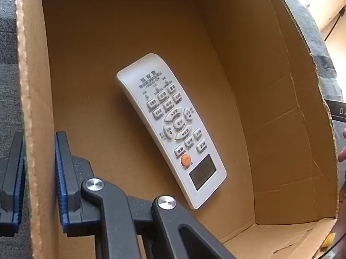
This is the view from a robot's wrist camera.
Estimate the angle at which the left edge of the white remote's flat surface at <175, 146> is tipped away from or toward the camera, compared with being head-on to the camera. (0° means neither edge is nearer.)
toward by 34°
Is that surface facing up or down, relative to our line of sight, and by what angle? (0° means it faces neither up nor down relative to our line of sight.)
up by 6°
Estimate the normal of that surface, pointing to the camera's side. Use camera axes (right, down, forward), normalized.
(0.55, -0.15, -0.82)
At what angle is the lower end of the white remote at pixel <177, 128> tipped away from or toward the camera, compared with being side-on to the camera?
away by 12°
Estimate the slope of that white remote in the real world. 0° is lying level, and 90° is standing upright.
6°
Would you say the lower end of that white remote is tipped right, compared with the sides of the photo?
yes
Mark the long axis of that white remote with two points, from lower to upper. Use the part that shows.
<211, 200> and <135, 59>
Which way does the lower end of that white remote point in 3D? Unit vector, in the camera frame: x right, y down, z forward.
(0.50, 0.84, 0.18)
